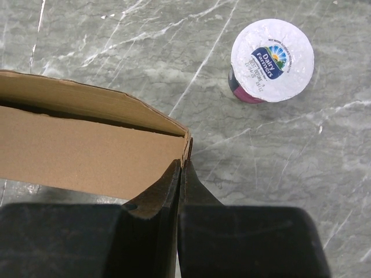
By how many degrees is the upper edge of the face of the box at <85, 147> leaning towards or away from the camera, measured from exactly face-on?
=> 8 deg away from the camera
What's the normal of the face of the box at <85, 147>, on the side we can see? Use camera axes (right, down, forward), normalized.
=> [0.01, -0.16, -0.99]
